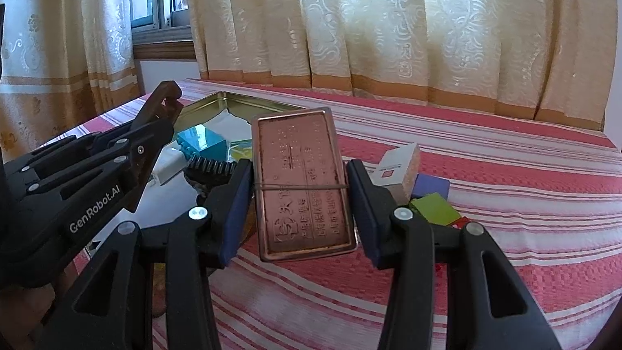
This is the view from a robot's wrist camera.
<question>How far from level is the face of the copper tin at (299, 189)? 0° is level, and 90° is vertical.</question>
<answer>31°</answer>
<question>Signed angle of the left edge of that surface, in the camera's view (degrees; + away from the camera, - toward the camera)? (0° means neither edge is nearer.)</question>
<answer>3</answer>
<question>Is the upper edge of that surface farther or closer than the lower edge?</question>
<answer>farther</answer>
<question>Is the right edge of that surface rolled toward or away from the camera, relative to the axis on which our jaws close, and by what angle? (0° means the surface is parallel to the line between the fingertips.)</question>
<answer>toward by 3°</answer>
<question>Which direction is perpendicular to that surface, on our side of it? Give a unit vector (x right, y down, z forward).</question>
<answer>(-0.01, -0.35, -0.94)</answer>
